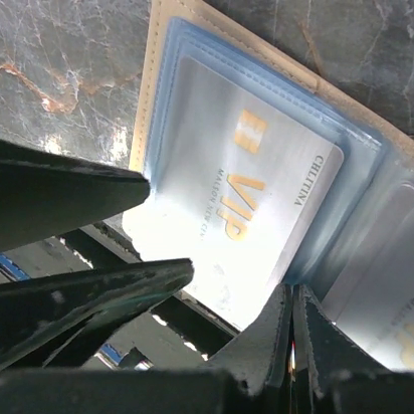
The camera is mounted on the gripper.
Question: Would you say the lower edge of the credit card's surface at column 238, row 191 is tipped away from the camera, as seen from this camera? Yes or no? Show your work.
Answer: Normal (right, down, forward): x=-0.67, y=0.33, z=-0.66
Result: yes

